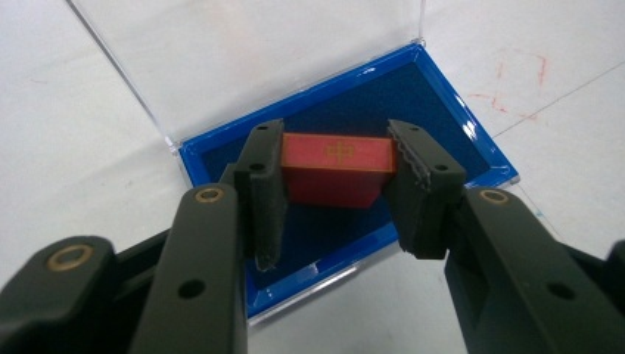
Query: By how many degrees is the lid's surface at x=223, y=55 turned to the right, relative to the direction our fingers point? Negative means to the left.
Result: 0
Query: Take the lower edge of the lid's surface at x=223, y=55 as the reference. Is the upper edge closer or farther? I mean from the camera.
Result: Farther
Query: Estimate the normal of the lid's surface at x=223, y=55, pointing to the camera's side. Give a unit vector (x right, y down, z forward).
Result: x=0.00, y=-0.32, z=-0.95
